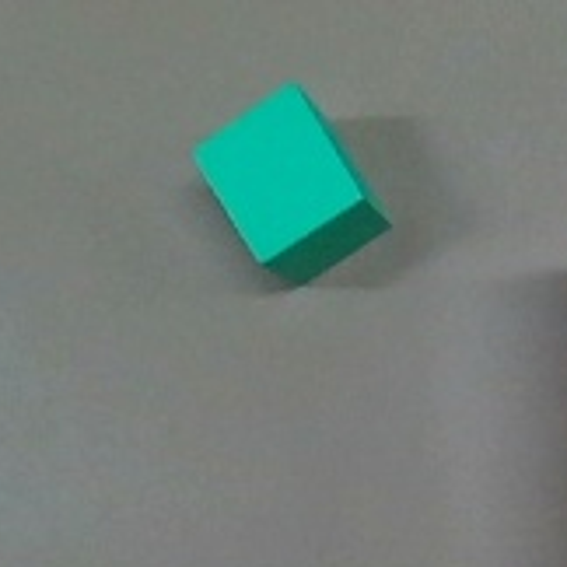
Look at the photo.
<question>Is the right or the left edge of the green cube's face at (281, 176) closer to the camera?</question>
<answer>The right edge.</answer>
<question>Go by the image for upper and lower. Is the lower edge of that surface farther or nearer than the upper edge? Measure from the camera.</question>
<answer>Nearer.</answer>
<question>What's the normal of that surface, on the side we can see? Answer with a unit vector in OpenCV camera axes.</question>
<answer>(-0.28, -0.12, -0.95)</answer>
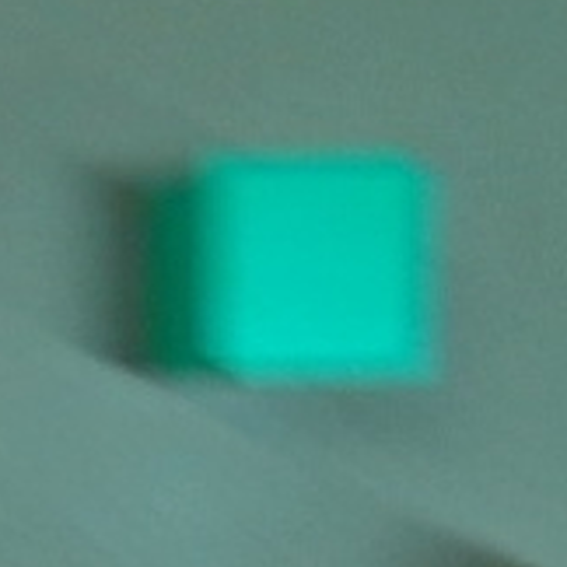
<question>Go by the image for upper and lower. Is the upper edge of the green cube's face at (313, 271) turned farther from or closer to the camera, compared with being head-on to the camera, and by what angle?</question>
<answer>4 deg farther from the camera.</answer>
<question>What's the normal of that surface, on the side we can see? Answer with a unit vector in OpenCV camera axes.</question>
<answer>(0.37, -0.07, -0.93)</answer>
